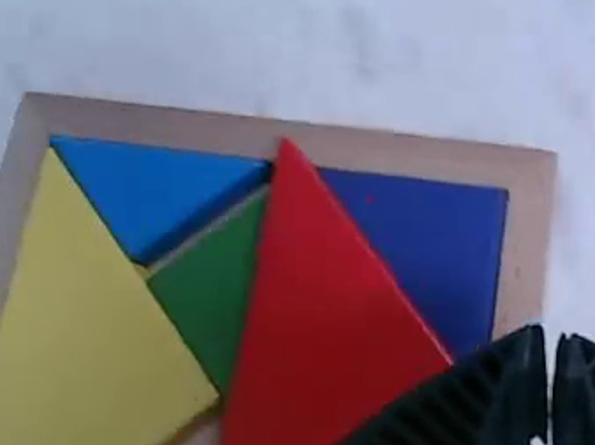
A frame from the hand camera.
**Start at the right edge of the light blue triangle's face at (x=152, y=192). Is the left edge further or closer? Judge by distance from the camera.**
further

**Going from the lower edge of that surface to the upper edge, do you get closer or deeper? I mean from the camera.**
deeper

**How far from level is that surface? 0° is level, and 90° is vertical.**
1°

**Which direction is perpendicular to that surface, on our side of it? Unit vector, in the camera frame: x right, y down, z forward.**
x=-0.33, y=-0.26, z=-0.91

